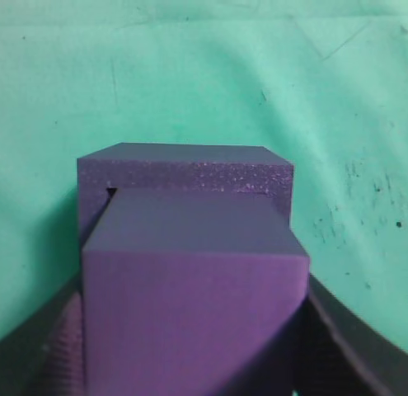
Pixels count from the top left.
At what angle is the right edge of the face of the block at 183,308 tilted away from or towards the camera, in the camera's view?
3 degrees away from the camera
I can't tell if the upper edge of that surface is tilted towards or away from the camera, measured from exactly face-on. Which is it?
towards the camera
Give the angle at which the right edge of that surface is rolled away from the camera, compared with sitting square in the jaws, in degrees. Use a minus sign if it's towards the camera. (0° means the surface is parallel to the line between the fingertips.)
3
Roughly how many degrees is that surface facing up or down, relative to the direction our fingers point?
12 degrees up
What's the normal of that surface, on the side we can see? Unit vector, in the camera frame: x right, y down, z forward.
(0.10, 0.24, -0.97)
